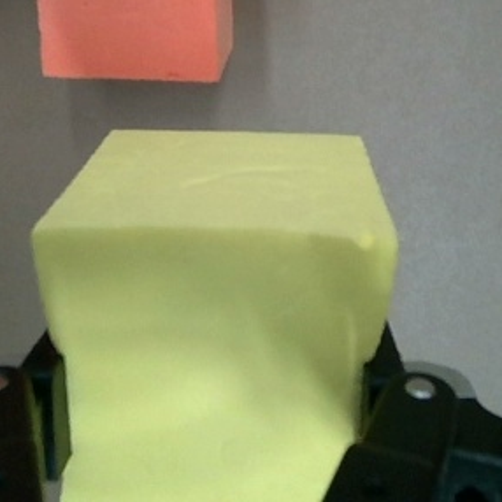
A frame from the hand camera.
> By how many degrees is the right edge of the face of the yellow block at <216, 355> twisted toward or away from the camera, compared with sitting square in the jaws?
1 deg toward the camera
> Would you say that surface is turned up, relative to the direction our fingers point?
no
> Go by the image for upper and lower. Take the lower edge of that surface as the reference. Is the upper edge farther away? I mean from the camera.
no
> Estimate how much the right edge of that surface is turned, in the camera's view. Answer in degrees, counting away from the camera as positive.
-6
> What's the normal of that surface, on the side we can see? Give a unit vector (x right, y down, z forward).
x=-0.04, y=0.48, z=-0.87
